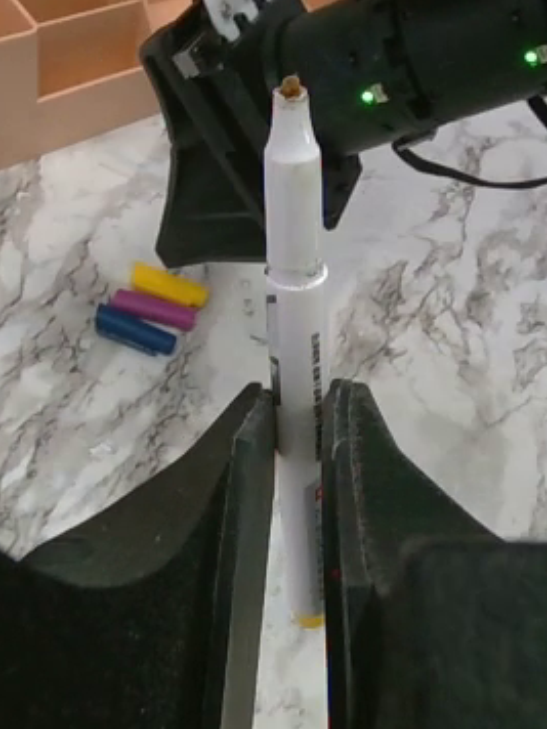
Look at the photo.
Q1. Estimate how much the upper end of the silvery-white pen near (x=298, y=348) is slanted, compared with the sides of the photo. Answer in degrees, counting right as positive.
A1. -2

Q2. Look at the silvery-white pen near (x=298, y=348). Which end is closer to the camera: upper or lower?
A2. The upper end.

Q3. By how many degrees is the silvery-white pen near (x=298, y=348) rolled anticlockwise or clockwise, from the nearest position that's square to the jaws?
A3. 0°.

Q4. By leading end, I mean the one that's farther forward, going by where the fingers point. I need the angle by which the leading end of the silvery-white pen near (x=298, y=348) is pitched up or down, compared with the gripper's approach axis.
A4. Up by 70°.

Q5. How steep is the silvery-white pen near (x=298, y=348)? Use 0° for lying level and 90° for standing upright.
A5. 60°.

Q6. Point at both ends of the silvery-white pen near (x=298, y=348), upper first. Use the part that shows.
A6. (x=291, y=78) and (x=305, y=628)

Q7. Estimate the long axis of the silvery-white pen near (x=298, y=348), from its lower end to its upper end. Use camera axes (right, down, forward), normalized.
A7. (-0.04, -0.82, -0.57)

